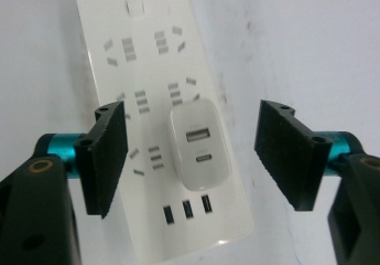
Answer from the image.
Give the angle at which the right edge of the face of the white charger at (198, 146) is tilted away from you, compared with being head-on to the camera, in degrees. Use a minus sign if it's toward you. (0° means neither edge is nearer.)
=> 10
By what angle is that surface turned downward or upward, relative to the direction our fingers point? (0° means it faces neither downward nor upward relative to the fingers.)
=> 26 degrees up
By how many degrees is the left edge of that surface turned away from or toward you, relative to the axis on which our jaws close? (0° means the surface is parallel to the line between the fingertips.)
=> 3 degrees toward
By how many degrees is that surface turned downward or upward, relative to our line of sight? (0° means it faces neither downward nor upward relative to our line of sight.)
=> 5 degrees up
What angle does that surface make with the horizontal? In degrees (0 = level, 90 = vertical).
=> 0 degrees
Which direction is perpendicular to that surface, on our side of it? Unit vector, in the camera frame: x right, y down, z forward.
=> (0.13, -0.14, -0.98)
